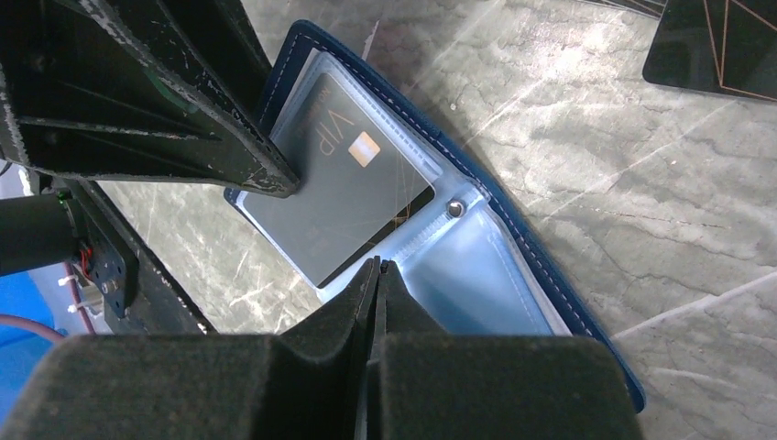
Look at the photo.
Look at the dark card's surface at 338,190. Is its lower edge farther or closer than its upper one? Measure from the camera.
farther
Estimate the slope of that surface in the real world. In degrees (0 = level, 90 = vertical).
12 degrees
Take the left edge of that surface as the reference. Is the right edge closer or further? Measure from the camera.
closer
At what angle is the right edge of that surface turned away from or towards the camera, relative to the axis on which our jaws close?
27 degrees towards
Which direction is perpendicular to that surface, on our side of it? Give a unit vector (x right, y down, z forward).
[-0.47, 0.37, -0.80]
